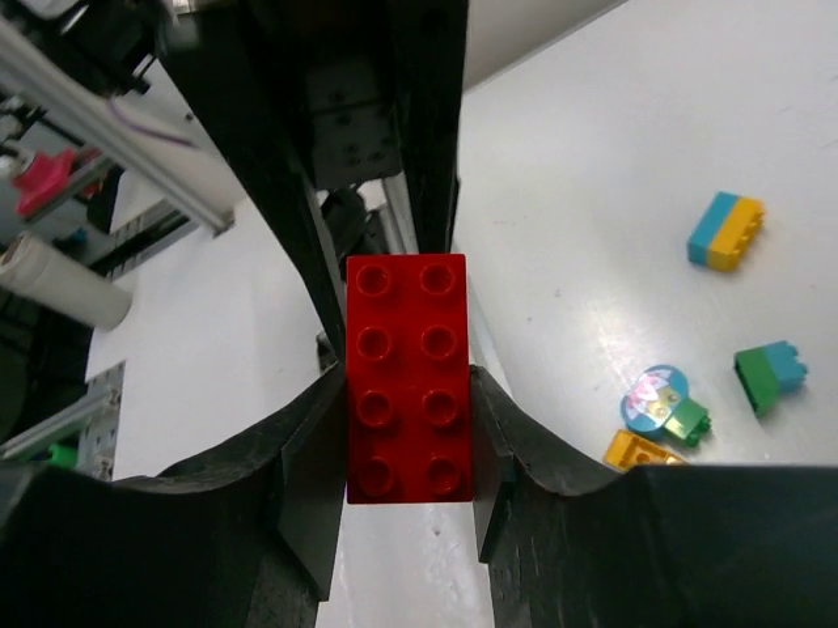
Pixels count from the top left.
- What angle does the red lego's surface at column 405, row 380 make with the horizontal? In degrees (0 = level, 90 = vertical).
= 31 degrees
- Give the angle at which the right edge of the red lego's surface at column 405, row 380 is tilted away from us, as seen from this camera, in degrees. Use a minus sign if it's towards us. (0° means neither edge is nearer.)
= -3
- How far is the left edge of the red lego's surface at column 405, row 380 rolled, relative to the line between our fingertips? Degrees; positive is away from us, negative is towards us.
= 0
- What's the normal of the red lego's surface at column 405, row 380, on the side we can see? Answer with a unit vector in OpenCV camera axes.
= x=-0.03, y=-0.21, z=-0.98
